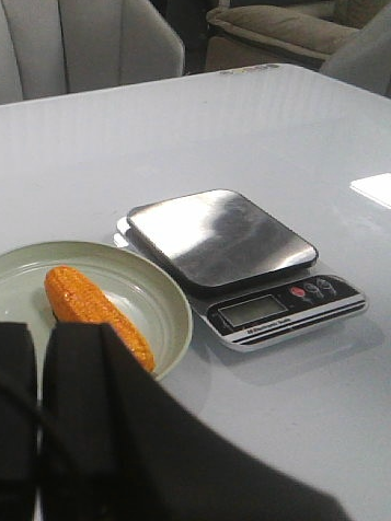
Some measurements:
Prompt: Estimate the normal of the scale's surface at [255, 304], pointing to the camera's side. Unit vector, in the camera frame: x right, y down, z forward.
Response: (0.20, -0.74, -0.64)

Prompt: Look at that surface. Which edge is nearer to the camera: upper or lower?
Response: lower

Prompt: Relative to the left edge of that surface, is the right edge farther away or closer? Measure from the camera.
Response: farther away

